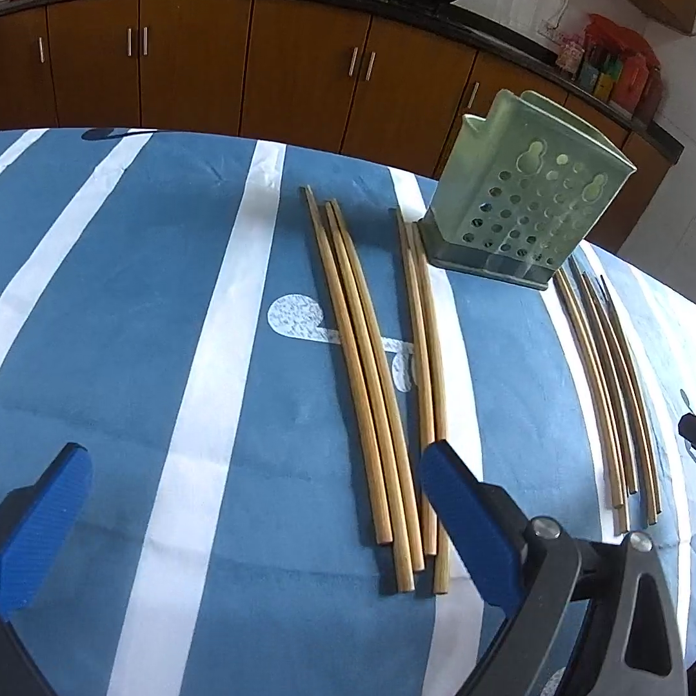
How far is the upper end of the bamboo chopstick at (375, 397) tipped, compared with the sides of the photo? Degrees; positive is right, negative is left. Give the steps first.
Ends: upper (326, 204); lower (407, 591)
Result: -12
